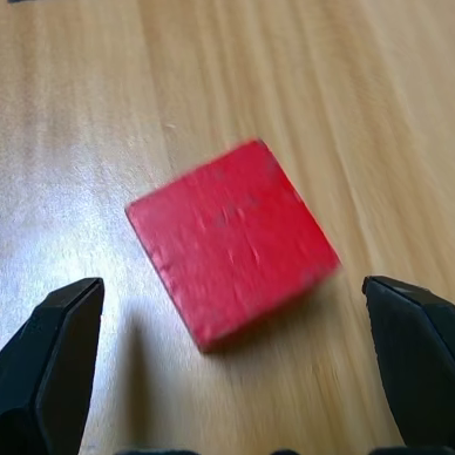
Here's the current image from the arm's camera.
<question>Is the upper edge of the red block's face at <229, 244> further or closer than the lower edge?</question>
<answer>Further.</answer>
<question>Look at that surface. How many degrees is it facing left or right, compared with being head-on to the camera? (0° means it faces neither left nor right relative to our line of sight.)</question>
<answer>Right by 3 degrees.</answer>
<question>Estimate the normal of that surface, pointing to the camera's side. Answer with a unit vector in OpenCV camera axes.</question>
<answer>x=0.05, y=-0.33, z=-0.94</answer>
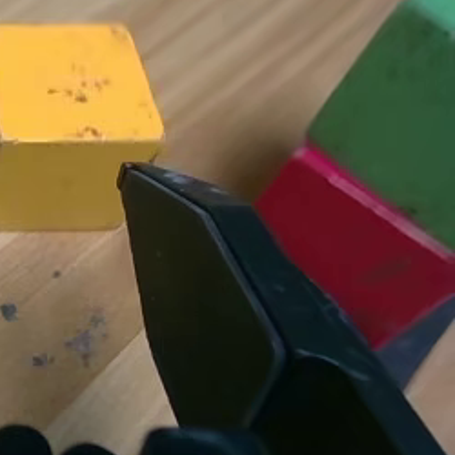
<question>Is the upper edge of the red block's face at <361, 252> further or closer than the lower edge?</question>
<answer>Closer.</answer>
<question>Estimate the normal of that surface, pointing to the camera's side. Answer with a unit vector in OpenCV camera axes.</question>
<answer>x=-0.52, y=0.53, z=-0.67</answer>
